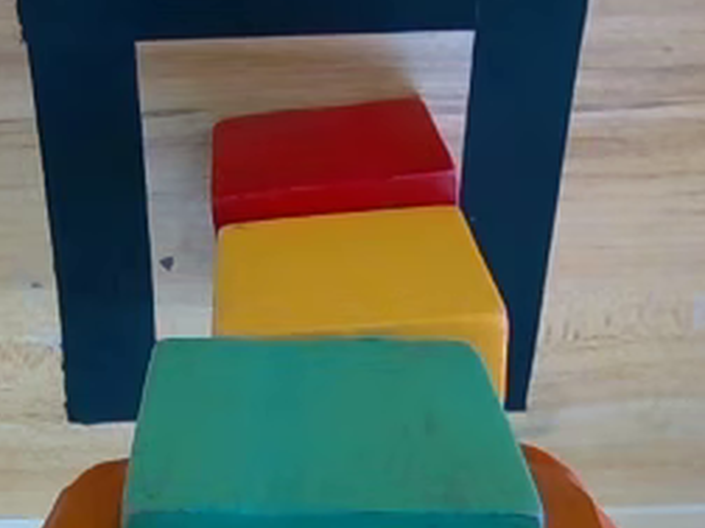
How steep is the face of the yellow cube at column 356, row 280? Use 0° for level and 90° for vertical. 85 deg.
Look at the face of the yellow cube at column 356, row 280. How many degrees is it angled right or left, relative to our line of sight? 4 deg left.
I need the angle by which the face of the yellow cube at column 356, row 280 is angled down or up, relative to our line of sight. 59 deg up.
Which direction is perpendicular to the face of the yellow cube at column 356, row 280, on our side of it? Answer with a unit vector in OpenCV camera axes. (-0.04, -0.87, -0.49)
